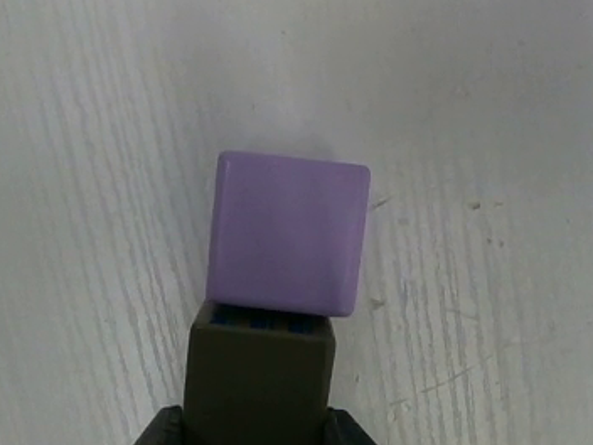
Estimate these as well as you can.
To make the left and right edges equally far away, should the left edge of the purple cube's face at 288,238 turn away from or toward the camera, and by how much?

turn it 4 deg away from the camera

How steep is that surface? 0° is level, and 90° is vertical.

4 deg

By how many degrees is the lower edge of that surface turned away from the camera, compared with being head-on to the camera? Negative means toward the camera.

0

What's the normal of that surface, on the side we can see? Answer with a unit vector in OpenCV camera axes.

x=0.08, y=-0.03, z=-1.00

